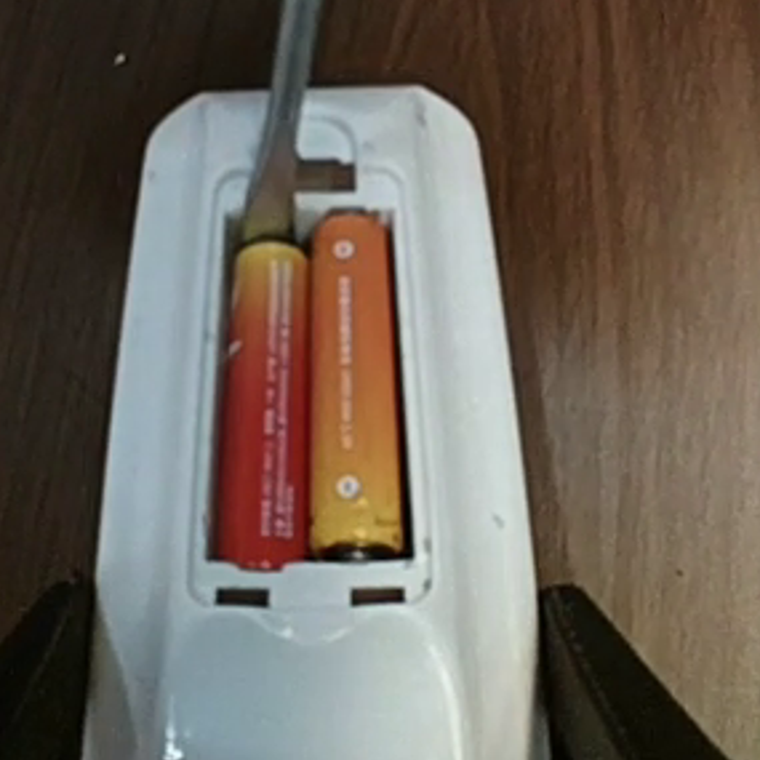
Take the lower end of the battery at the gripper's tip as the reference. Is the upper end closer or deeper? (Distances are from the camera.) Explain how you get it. Ends: upper (349, 213); lower (359, 557)
Axis, lower to upper (right, down, forward): (-0.04, -0.90, 0.43)
Result: Deeper
